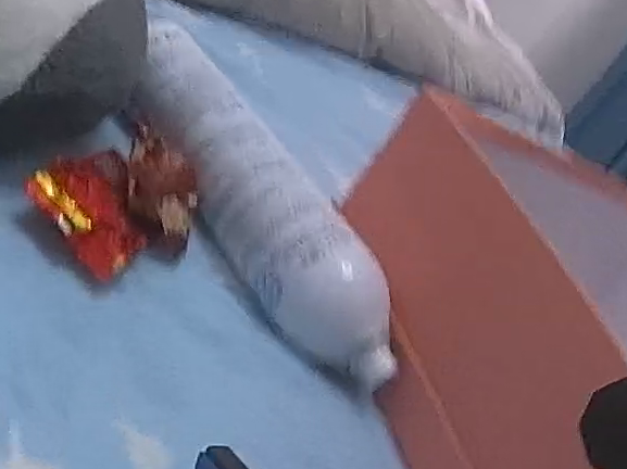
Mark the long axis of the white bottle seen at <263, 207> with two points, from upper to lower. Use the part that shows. <138, 32> and <380, 388>
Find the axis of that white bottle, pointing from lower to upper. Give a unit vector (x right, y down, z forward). [-0.54, -0.77, 0.33]
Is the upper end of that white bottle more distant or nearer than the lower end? more distant
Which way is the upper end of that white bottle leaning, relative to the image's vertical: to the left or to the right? left
